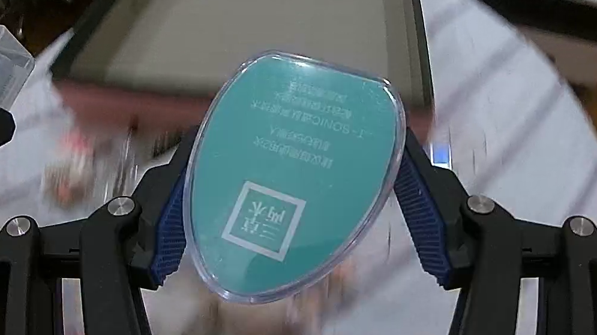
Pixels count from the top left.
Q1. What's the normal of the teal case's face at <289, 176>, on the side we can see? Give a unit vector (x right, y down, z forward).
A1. x=-0.05, y=-0.29, z=-0.95

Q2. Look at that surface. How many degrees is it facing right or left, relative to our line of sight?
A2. 4 deg left

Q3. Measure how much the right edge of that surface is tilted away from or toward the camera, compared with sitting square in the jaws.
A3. 3 deg toward the camera

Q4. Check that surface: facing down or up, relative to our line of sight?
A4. Up

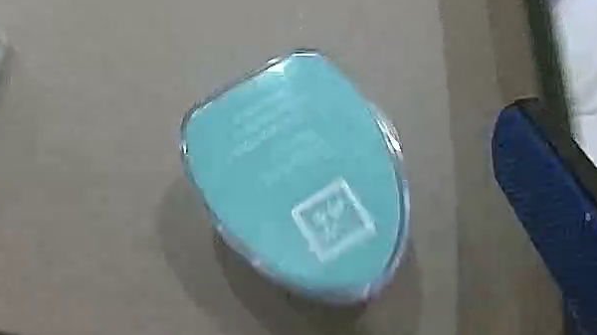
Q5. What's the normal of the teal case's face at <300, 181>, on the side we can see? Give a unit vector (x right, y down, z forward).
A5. x=-0.12, y=-0.24, z=-0.96

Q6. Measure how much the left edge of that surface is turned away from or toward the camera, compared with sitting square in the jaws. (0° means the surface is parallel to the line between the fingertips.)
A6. 13 deg away from the camera

